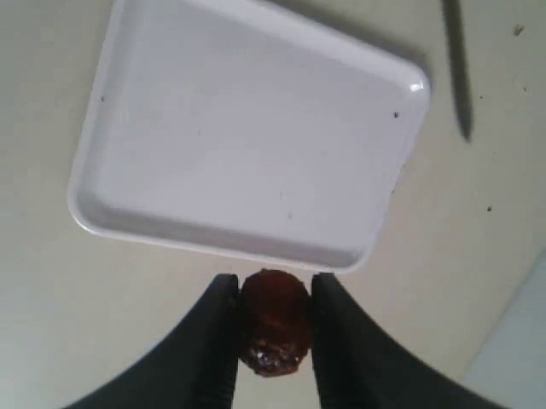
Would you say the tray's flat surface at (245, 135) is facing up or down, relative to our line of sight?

down

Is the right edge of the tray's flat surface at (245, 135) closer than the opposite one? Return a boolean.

false

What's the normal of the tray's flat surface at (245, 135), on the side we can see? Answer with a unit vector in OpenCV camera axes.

[0.34, 0.31, -0.89]

